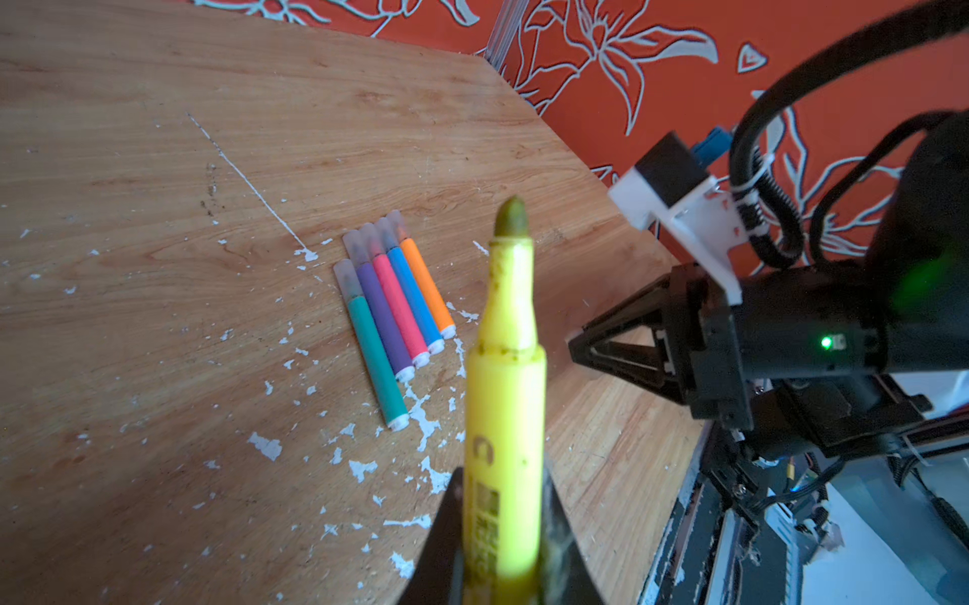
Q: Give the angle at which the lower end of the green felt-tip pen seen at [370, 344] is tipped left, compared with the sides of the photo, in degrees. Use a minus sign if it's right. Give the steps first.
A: Ends: lower [401, 428]; upper [340, 260]
Result: -20
